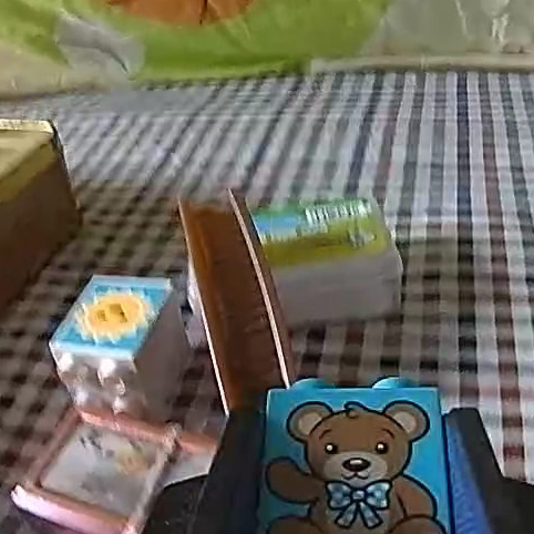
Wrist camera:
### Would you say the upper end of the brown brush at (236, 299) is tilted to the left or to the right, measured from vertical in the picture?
to the left

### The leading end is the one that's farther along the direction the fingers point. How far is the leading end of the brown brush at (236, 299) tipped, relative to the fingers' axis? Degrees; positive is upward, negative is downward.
41

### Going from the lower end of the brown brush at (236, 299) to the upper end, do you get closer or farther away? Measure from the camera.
farther away

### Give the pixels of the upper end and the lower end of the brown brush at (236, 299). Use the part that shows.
(210, 193) and (264, 404)

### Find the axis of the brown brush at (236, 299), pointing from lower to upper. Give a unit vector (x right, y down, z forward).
x=-0.23, y=-0.80, z=0.55

